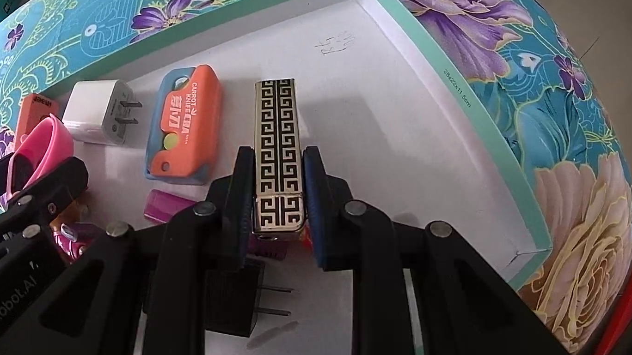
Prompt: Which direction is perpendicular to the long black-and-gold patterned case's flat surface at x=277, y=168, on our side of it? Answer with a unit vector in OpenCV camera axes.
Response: (0.06, -0.37, -0.93)

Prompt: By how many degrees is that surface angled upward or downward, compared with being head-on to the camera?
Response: 24 degrees up

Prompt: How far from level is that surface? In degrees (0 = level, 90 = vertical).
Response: 10 degrees

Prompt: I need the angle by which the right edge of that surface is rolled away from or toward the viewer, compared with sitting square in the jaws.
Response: 4 degrees toward

